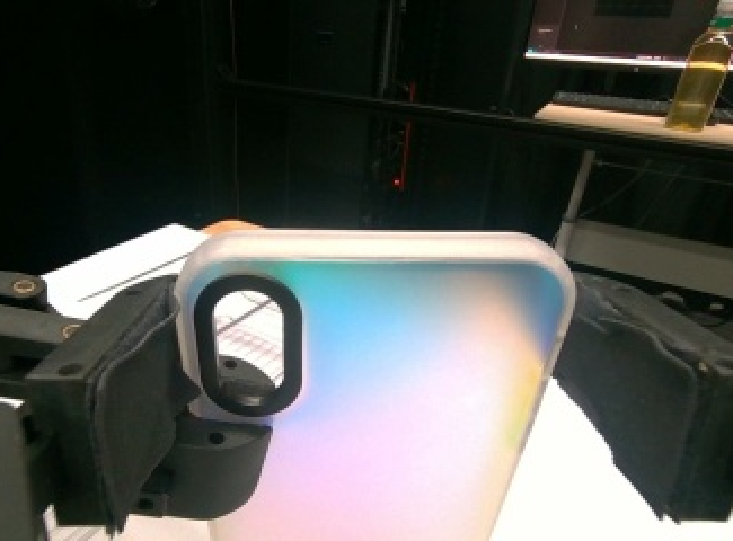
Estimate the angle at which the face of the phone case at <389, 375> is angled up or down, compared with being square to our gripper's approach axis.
down by 8°

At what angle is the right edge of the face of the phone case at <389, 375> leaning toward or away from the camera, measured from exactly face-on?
away from the camera by 8°

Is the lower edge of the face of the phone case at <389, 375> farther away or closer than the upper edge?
farther away

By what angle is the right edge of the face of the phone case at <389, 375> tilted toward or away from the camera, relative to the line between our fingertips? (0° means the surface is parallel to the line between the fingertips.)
0°

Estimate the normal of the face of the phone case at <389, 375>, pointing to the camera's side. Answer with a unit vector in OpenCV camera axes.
x=0.08, y=0.43, z=-0.90

